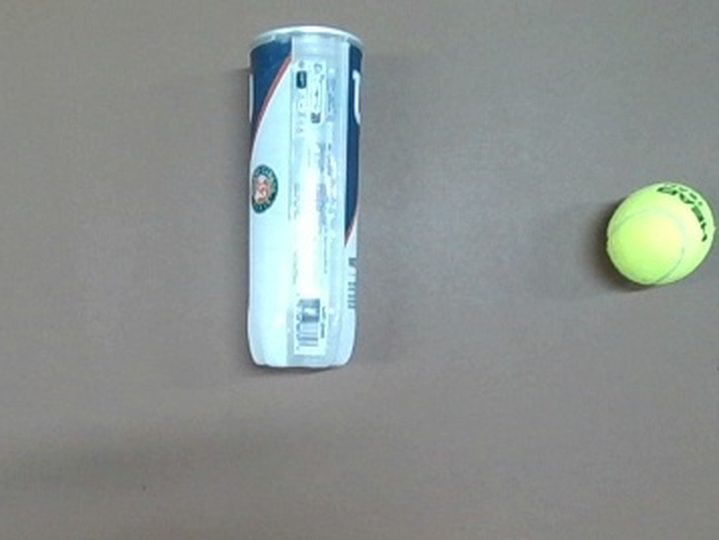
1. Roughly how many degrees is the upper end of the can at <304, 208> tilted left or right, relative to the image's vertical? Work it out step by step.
Ends: upper <303, 27>; lower <304, 367>
Result: 0 degrees.
